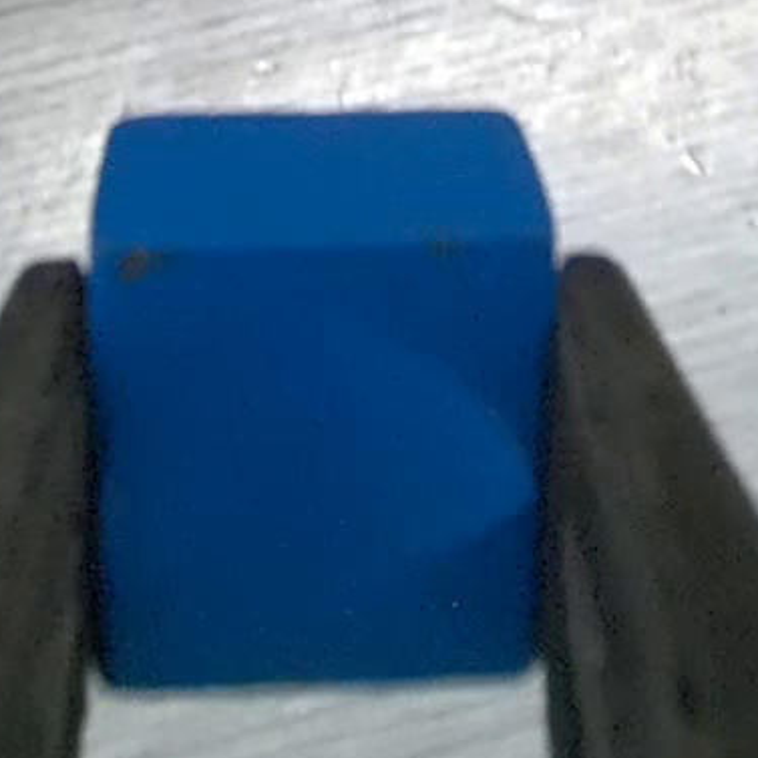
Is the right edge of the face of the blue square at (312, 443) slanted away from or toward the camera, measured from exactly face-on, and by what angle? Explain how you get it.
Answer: Normal (right, down, forward): [0.07, 0.48, -0.88]
Result: 2 degrees away
